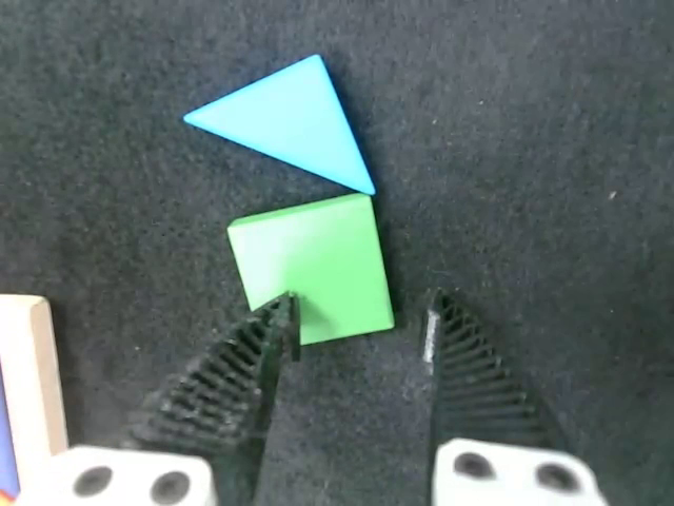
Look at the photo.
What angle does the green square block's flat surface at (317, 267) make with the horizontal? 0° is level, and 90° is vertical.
1 degree
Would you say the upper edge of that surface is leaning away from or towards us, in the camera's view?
towards us
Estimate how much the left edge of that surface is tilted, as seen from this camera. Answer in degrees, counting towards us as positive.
-3
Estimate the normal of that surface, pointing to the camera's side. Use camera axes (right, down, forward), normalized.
[0.00, 0.27, -0.96]
